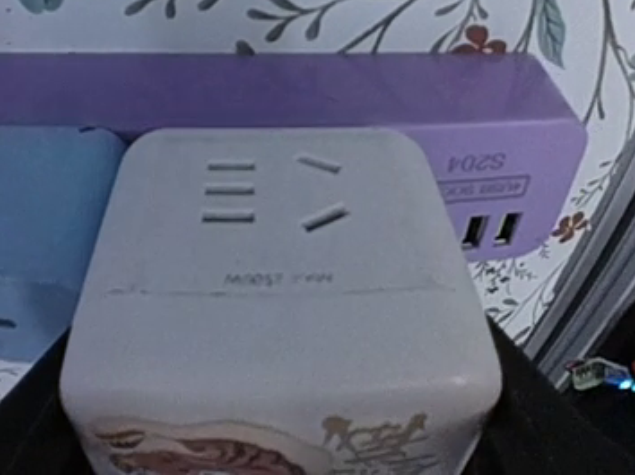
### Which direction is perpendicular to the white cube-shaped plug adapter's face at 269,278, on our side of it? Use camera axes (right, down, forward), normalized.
x=0.05, y=-0.74, z=-0.68

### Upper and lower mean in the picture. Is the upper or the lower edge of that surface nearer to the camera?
Lower

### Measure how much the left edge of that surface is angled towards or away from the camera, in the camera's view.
0°

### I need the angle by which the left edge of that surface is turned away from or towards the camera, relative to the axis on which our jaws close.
Towards by 1°

